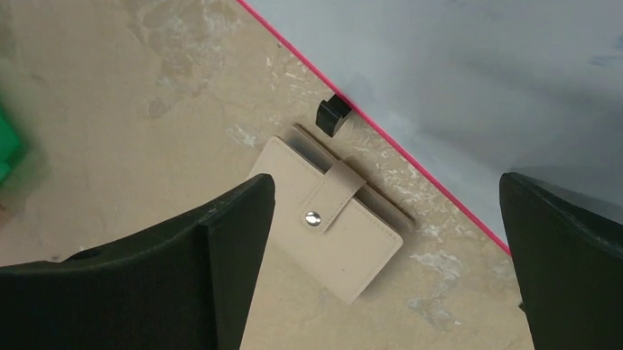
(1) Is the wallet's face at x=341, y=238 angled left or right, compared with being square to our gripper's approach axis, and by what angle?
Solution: 22° left
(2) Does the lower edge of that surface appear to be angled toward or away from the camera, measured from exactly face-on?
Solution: away
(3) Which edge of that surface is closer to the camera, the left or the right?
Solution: right
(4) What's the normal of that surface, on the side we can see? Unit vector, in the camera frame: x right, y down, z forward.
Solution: (-0.48, 0.33, -0.81)
